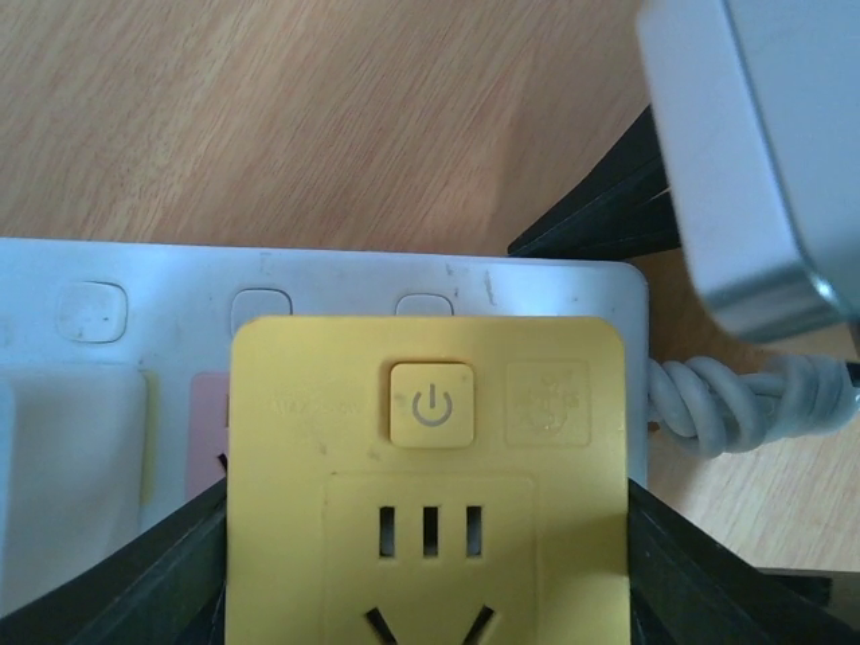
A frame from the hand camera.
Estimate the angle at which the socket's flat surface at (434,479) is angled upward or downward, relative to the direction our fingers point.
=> upward by 33 deg
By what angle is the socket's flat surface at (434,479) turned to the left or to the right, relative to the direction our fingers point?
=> to the right by 4 deg
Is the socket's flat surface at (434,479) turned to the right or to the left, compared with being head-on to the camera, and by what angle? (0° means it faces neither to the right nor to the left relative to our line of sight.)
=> to the right by 4 deg
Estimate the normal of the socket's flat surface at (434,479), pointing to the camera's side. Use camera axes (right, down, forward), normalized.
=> x=0.05, y=-0.11, z=-0.99
